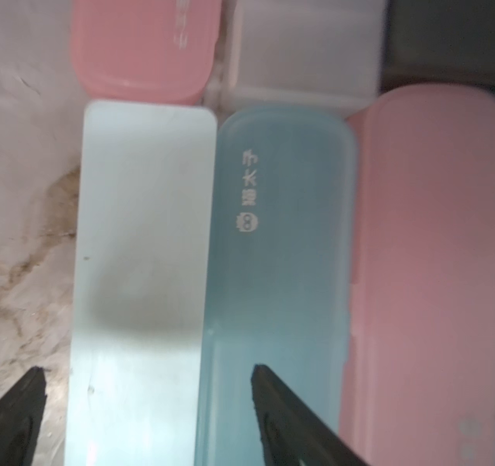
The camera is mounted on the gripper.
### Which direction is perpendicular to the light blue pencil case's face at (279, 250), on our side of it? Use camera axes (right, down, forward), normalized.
x=0.39, y=0.05, z=-0.92

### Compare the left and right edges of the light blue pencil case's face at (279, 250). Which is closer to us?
Left.

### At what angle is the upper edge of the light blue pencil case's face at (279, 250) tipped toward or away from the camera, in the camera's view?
7° toward.

